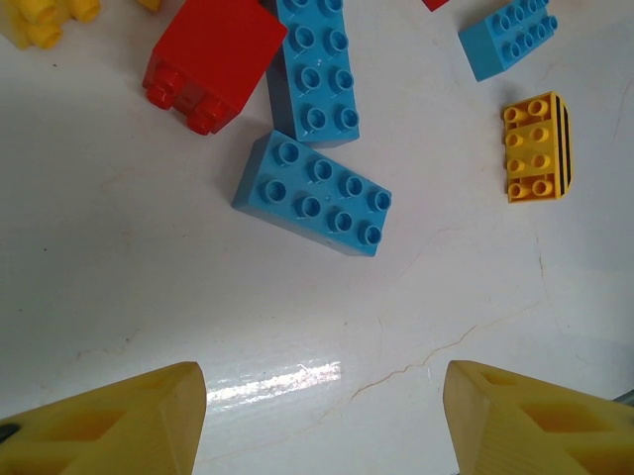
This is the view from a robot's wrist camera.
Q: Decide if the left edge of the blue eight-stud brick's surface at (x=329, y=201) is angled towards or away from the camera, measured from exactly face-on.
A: Towards.
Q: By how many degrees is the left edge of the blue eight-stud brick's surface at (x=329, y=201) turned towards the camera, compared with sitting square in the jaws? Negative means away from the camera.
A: 31
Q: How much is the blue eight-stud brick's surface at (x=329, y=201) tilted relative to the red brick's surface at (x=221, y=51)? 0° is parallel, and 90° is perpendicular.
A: 1°.
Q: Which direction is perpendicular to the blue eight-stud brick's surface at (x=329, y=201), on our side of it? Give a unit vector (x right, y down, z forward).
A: [0.50, -0.01, -0.87]
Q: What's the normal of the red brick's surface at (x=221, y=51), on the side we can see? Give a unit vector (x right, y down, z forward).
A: [0.49, 0.01, -0.87]
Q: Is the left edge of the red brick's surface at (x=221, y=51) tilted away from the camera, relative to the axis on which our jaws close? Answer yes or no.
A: No.
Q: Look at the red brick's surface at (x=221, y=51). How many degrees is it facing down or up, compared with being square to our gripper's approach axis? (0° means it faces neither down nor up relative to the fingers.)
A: 25° up.
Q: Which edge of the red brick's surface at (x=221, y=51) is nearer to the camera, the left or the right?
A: Left.
